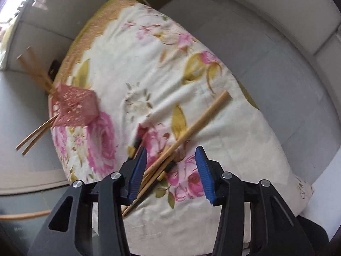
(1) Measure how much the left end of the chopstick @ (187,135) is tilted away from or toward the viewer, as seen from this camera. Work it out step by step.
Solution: Ends: left (142,175); right (228,92)
Axis, right to left (right, down, forward): [-0.66, 0.68, 0.33]
Result: 20 deg away from the viewer
